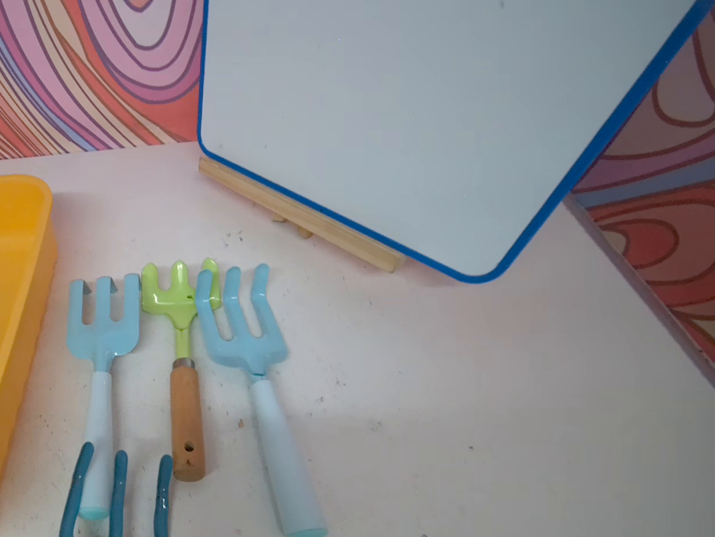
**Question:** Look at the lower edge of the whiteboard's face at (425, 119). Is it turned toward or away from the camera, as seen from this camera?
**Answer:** away

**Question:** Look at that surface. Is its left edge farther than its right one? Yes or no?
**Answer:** yes

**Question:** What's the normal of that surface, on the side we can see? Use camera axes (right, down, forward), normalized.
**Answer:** x=-0.48, y=0.40, z=-0.78

